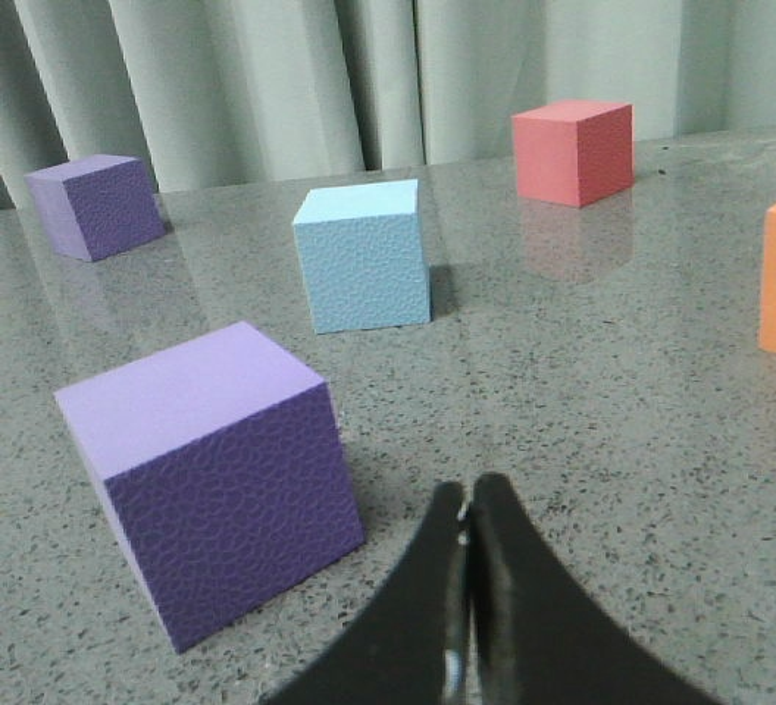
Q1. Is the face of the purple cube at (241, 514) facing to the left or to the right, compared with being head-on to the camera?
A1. right

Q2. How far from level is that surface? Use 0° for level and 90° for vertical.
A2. 89°

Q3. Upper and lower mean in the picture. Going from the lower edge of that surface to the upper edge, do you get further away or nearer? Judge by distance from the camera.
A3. nearer

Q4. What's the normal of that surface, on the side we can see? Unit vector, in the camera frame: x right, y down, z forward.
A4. x=0.53, y=0.29, z=-0.79

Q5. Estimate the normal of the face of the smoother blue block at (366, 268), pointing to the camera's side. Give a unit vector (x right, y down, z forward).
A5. x=-0.06, y=0.48, z=-0.87

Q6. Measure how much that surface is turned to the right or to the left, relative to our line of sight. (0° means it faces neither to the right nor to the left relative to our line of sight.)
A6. 6° left

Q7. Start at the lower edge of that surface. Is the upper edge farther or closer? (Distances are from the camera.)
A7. closer

